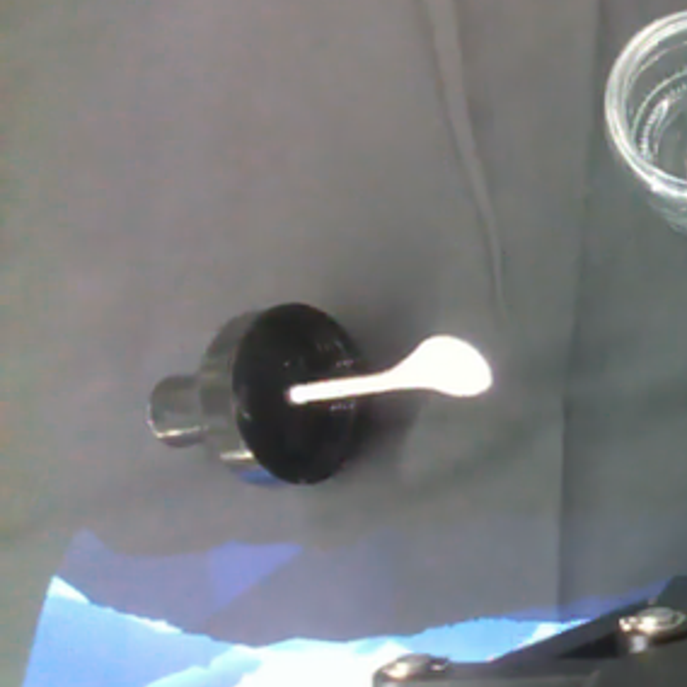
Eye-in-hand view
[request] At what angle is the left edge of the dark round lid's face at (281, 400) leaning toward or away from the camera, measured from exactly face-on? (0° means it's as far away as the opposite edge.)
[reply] 46° toward
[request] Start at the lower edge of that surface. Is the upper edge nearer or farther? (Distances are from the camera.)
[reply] farther
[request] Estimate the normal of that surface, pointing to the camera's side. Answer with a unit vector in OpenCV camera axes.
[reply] x=0.75, y=-0.14, z=-0.65
